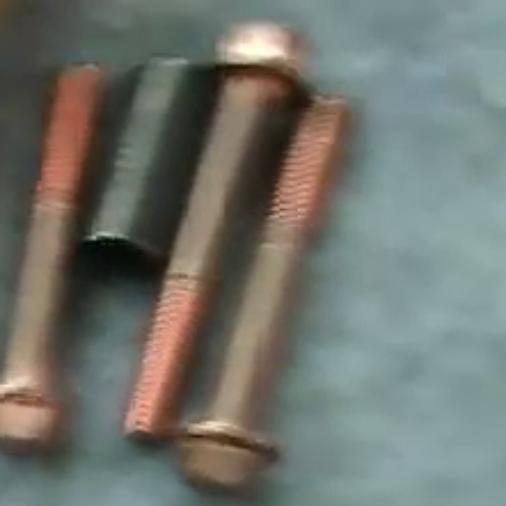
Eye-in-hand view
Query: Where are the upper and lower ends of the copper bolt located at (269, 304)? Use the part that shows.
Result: (327, 97) and (216, 489)
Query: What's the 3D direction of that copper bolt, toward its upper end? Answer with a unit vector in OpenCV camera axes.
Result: x=0.21, y=-0.88, z=0.42
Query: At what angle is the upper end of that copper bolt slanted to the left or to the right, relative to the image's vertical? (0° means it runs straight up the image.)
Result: right by 16°
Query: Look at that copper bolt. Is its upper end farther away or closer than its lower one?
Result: farther away
